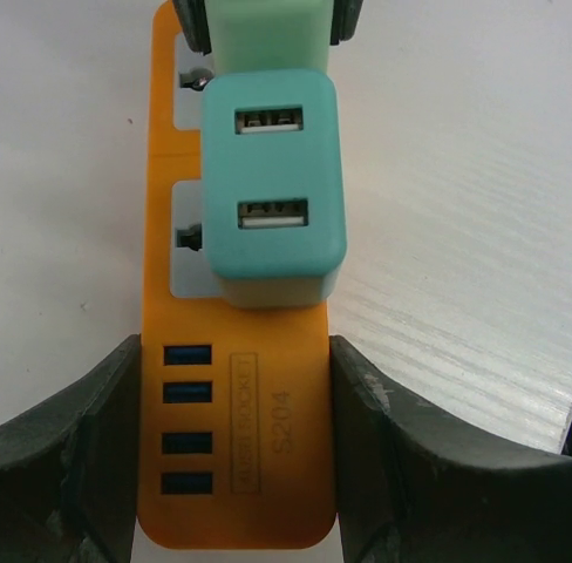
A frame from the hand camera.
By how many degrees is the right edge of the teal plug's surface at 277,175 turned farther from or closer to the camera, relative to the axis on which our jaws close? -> 4° closer
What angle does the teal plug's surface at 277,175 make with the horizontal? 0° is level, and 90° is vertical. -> 5°
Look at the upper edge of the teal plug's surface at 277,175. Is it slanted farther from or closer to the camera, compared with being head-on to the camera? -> Farther
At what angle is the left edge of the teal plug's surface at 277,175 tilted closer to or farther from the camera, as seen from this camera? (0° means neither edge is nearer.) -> 1° farther
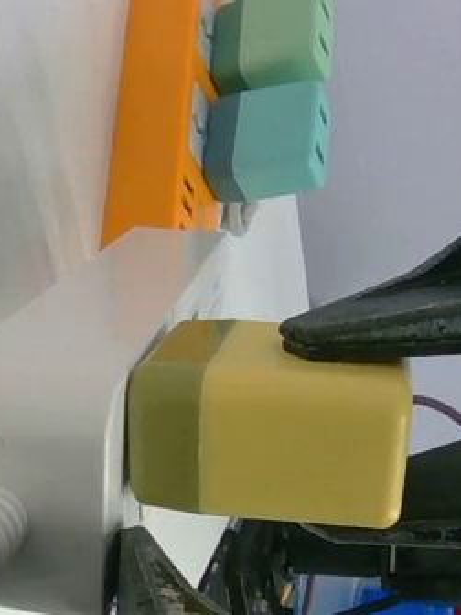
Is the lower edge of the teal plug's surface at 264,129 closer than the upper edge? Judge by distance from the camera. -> Yes
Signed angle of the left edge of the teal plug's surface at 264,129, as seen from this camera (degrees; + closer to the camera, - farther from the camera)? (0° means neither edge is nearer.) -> -16
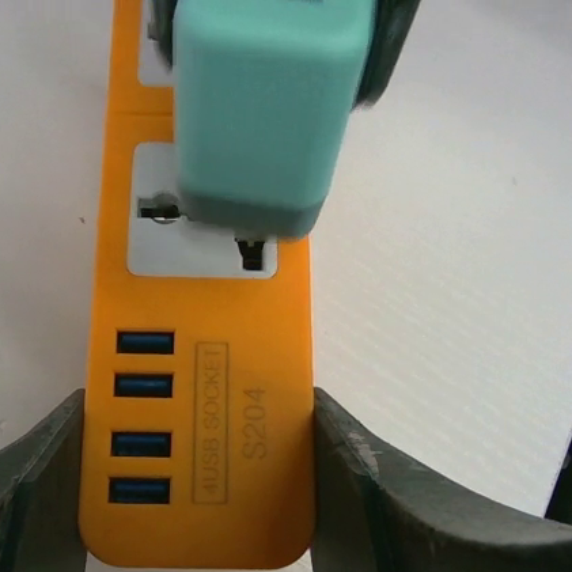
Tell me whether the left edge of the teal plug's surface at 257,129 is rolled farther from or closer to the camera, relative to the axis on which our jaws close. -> Farther
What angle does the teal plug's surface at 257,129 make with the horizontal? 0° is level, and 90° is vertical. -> 82°
